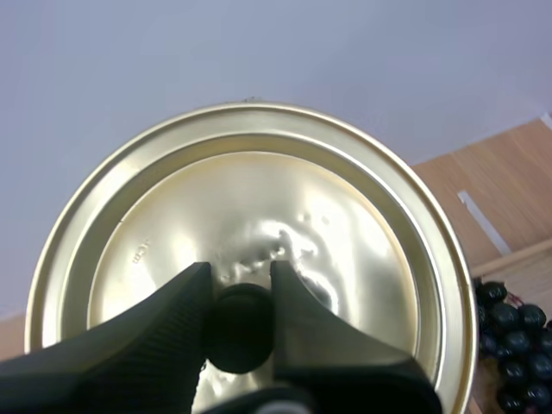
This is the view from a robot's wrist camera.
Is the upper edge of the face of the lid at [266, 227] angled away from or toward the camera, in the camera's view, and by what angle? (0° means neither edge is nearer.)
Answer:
5 degrees away from the camera
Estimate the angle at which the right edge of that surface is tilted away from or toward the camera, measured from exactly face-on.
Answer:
5 degrees toward the camera
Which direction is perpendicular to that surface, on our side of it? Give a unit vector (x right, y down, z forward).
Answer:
[-0.06, -0.15, -0.99]
